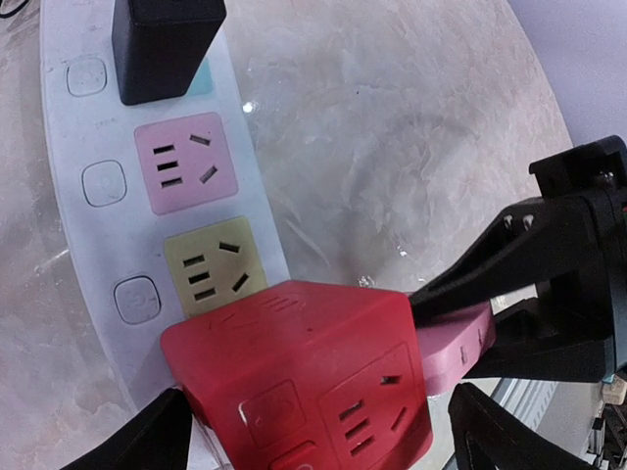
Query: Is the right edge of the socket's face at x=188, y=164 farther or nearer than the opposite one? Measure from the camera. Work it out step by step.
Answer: Normal (right, down, forward): (0.50, -0.05, -0.86)
Result: farther
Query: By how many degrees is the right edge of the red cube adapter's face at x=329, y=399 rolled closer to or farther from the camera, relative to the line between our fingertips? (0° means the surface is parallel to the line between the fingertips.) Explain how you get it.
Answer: Normal (right, down, forward): (0.52, -0.08, -0.85)
Line between the fingertips: (1.00, -0.02, -0.01)
Result: 32° farther
